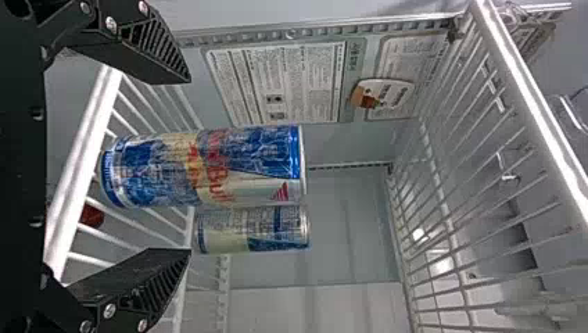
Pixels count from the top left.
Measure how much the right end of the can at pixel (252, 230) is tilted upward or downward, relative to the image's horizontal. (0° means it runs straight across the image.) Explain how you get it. Ends: right (308, 226); left (193, 234)
Result: Upward by 4 degrees
